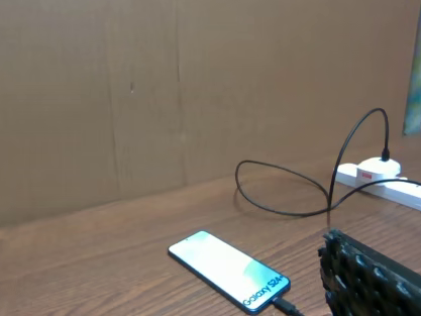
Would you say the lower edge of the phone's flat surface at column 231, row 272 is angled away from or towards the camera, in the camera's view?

Towards.

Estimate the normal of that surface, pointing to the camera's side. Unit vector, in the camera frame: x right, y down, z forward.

x=-0.05, y=-0.94, z=-0.35

